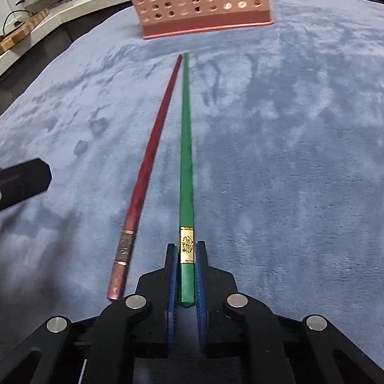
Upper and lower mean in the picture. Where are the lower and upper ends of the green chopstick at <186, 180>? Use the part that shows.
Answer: <187, 307> and <185, 53>
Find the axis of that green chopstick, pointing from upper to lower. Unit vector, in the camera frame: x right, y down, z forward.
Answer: (0.02, 0.81, -0.58)
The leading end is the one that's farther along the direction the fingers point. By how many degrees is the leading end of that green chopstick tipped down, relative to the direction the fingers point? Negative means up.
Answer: -39
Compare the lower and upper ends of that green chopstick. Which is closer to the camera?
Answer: Lower.
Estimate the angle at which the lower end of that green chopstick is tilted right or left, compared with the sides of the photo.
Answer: 0°.
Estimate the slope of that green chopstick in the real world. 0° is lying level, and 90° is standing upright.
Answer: 1°.
